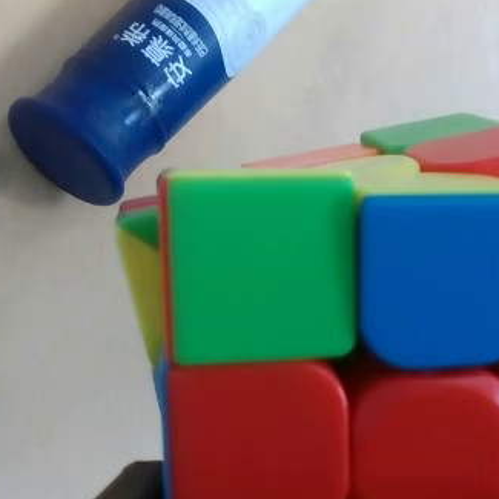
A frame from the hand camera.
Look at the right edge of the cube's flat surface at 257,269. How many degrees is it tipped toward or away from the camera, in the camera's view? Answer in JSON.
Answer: {"direction": "away", "degrees": 3}
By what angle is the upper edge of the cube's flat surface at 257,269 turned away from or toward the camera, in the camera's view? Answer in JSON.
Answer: {"direction": "toward", "degrees": 13}
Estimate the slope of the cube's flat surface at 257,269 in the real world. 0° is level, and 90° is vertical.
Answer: 35°
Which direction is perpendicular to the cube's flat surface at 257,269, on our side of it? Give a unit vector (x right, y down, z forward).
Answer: (0.05, 0.21, -0.98)
